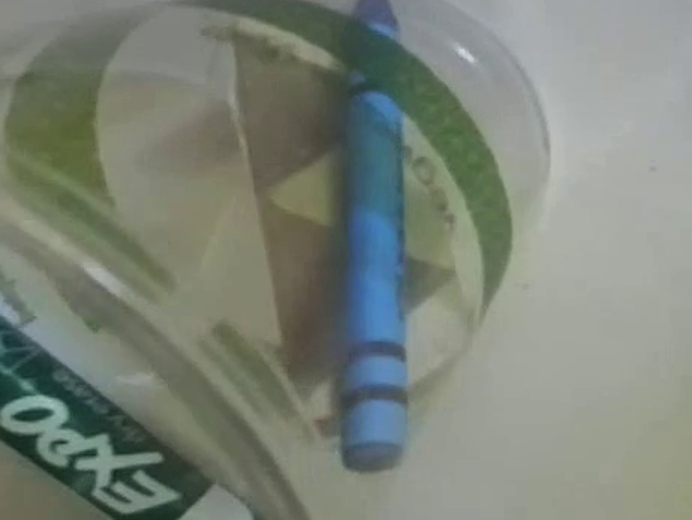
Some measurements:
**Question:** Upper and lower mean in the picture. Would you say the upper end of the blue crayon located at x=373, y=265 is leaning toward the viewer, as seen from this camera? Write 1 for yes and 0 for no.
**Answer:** 0

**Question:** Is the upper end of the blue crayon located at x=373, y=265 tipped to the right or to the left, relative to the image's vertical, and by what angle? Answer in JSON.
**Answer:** {"direction": "none", "degrees": 0}

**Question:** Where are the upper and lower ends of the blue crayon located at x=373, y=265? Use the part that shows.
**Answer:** x=372, y=59 and x=374, y=471

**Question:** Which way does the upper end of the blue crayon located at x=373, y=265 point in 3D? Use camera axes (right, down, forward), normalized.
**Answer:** (0.01, -0.86, 0.51)

